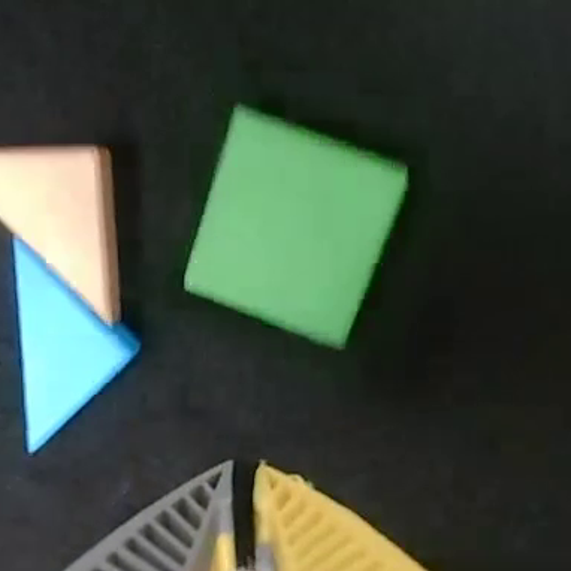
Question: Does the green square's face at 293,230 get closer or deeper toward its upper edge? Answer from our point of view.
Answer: Closer.

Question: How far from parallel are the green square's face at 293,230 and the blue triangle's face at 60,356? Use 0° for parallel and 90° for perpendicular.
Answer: 2 deg.

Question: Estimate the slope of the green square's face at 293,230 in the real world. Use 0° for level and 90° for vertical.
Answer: 3 deg.

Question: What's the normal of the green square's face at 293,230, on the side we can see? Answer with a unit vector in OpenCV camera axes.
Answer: (-0.07, 0.32, -0.94)

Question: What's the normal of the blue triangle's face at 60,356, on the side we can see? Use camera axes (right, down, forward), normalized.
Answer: (-0.04, 0.30, -0.95)

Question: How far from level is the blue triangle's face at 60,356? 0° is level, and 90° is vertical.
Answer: 1 deg.

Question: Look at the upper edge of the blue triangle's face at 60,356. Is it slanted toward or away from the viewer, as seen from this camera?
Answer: Toward.

